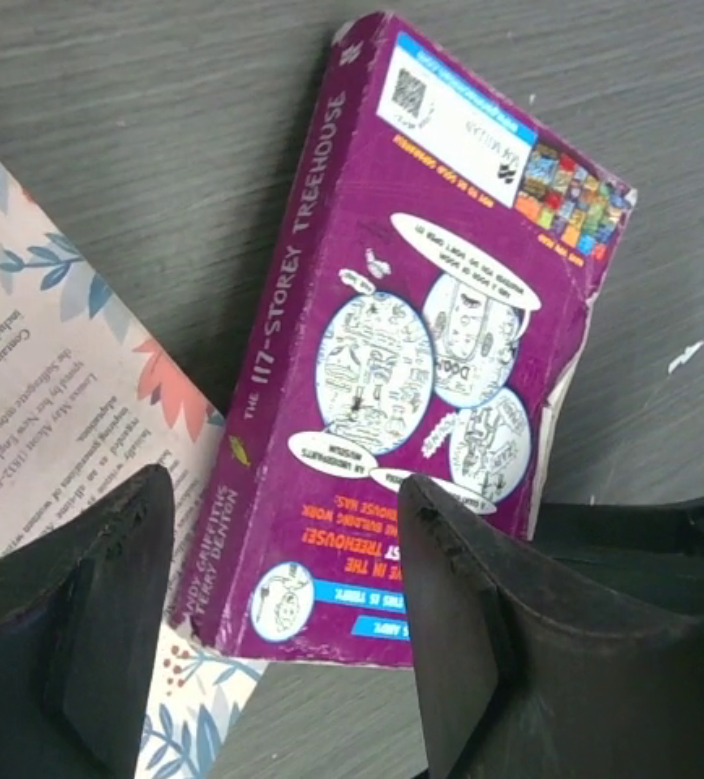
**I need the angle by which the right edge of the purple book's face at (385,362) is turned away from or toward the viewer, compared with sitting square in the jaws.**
36 degrees away

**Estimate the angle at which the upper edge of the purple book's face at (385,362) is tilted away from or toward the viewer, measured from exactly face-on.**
4 degrees toward

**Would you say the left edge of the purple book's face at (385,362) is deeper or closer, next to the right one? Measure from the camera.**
closer

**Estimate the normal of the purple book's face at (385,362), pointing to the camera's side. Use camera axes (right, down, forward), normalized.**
(0.65, 0.08, -0.75)

